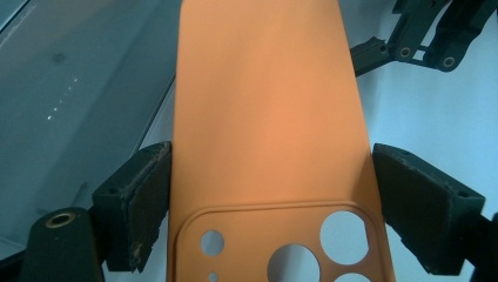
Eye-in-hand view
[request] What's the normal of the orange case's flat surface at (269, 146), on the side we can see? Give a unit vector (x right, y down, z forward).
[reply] x=0.00, y=-0.34, z=-0.94
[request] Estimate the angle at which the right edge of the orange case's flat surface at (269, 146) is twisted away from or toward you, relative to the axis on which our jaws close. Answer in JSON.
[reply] {"direction": "none", "degrees": 0}
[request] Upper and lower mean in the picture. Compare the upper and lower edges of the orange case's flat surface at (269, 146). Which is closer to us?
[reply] lower
